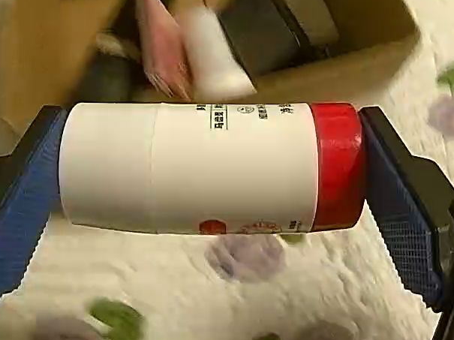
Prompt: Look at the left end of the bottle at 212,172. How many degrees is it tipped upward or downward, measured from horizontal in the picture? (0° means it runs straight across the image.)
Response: Upward by 1 degree.

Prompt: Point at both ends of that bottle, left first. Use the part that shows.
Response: 58,162 and 365,169

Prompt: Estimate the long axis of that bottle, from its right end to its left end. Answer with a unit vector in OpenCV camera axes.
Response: x=-1.00, y=-0.02, z=-0.02

